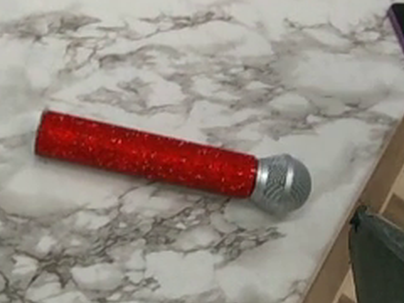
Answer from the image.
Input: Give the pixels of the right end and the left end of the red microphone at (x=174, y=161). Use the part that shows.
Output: (x=309, y=193) and (x=37, y=128)
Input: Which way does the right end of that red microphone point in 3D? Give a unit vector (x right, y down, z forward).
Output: [0.97, 0.24, 0.10]
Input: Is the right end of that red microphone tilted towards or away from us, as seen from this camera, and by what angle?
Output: away by 4 degrees
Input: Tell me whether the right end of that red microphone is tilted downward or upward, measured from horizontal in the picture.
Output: down
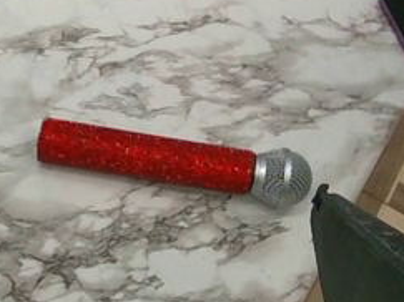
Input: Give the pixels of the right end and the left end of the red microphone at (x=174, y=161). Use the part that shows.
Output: (x=311, y=185) and (x=38, y=138)
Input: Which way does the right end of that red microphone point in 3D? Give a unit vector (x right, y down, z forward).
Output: [0.98, 0.17, 0.04]
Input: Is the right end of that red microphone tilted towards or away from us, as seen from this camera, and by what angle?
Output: 0 degrees
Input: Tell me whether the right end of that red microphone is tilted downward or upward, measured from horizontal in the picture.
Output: down
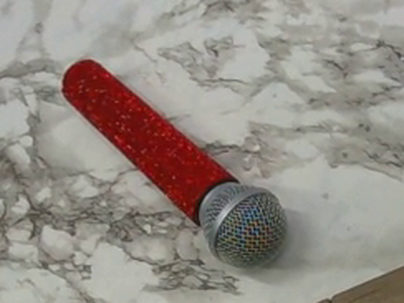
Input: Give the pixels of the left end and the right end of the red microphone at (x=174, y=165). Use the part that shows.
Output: (x=67, y=70) and (x=276, y=255)
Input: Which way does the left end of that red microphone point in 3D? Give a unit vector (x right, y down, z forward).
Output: [-0.57, -0.46, 0.68]
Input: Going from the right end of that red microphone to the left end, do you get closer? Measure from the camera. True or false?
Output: false
